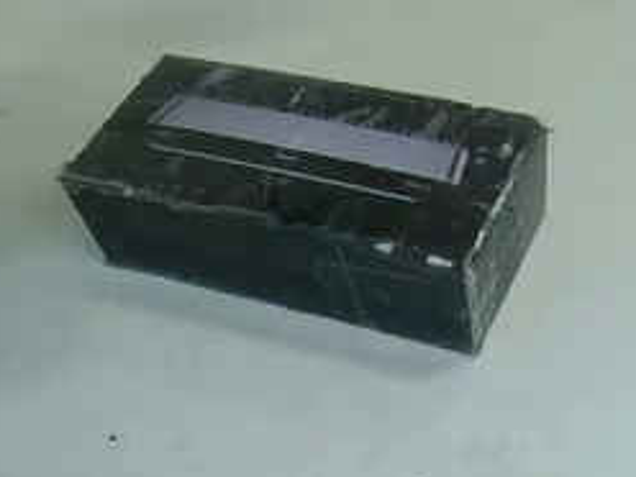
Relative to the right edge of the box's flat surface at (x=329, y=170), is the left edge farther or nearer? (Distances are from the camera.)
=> farther
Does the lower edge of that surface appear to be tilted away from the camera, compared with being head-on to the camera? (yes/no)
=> no
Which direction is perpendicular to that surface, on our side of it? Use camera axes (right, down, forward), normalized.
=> [-0.22, -0.76, -0.61]
